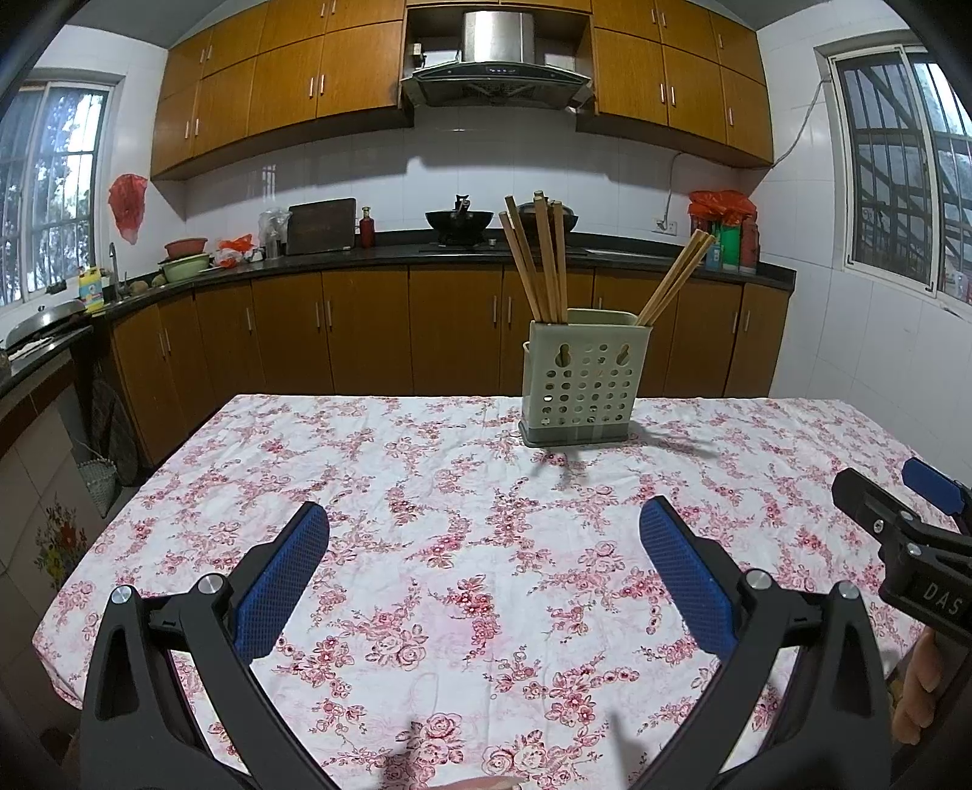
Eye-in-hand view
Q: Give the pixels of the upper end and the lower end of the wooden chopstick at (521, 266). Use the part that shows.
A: (502, 211) and (539, 321)
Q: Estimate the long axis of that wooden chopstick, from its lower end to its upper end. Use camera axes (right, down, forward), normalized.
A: x=-0.32, y=-0.63, z=-0.70
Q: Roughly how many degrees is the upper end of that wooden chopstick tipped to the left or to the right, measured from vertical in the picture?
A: Left by 18 degrees.
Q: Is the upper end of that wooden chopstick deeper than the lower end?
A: No.
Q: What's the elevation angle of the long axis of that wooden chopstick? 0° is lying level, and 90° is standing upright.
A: 60 degrees.
